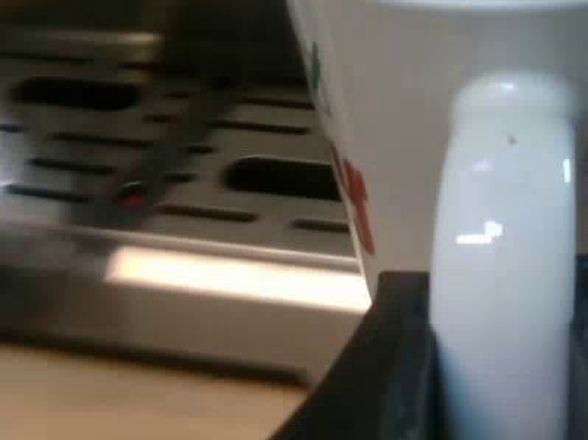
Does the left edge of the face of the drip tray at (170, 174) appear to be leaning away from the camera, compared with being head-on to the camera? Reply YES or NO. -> YES
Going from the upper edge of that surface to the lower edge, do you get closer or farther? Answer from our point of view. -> closer
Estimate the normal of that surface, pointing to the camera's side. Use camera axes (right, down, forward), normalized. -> x=-0.17, y=-0.71, z=-0.68
